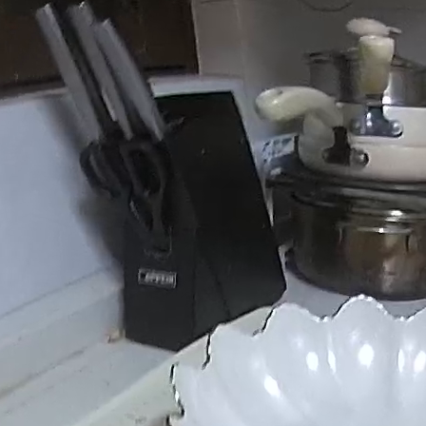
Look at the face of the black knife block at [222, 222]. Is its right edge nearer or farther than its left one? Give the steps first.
Normal (right, down, forward): x=0.80, y=0.07, z=-0.59
Result: farther
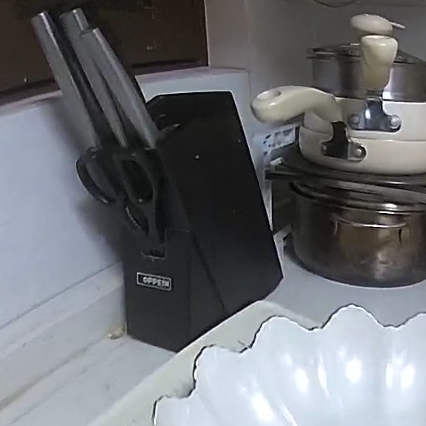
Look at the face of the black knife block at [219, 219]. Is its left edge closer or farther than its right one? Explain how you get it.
Normal (right, down, forward): x=0.78, y=0.12, z=-0.61
Result: closer
